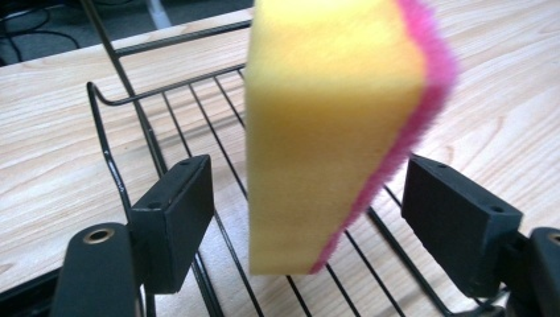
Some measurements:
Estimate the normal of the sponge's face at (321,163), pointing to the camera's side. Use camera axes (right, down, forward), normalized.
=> [-0.10, 0.81, -0.58]
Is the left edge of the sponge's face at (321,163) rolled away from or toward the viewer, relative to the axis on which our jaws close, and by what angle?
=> Away from the viewer by 6 deg
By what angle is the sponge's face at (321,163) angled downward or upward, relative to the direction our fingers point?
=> Downward by 37 deg
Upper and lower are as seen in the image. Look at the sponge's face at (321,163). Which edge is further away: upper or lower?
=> The lower edge
